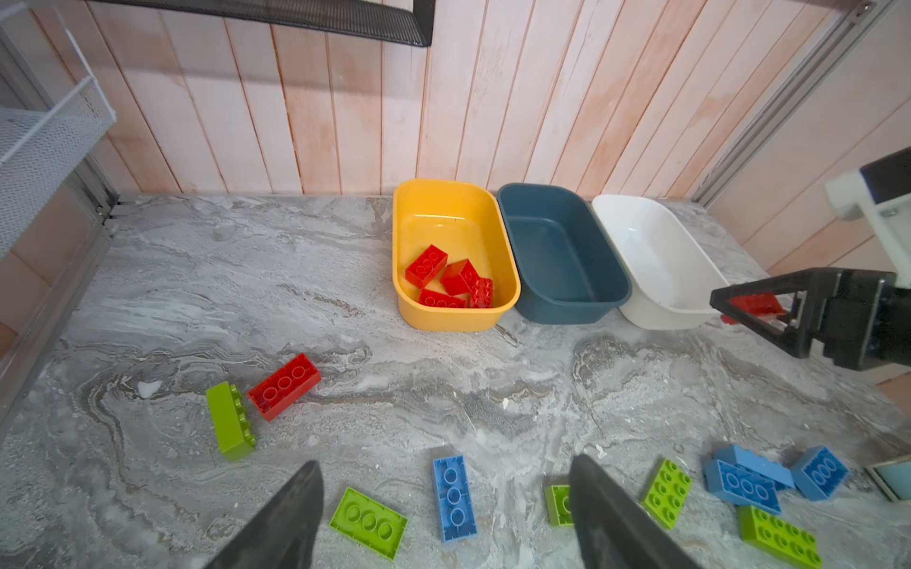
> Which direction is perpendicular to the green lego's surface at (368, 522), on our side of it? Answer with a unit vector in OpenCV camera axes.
x=0.16, y=-0.63, z=-0.76
